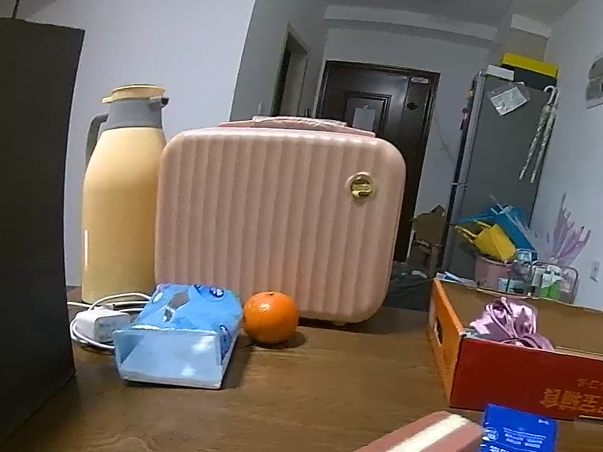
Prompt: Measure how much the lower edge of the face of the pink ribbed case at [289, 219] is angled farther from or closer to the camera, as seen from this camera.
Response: 6° farther.

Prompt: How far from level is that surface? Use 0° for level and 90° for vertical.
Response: 90°.

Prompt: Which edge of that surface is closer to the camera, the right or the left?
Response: Right.

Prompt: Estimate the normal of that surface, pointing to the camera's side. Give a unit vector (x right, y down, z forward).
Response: x=-0.17, y=0.11, z=-0.98

